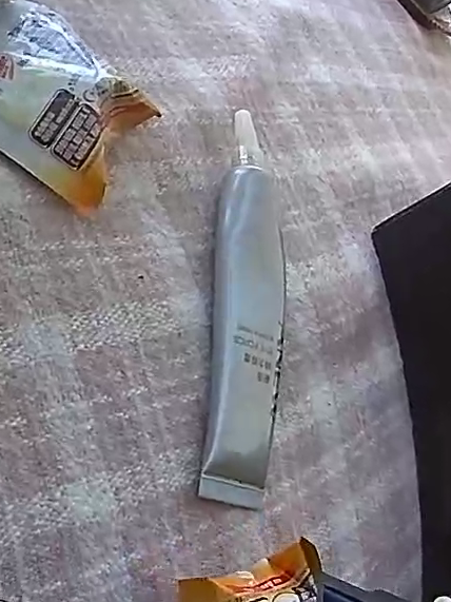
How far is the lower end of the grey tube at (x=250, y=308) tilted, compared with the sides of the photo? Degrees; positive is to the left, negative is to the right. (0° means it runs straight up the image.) 2
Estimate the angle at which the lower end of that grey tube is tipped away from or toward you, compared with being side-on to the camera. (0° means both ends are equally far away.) toward by 23°
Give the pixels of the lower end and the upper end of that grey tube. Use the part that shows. (x=230, y=506) and (x=244, y=110)
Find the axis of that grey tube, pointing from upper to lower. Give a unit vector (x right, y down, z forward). [-0.05, 0.93, -0.38]
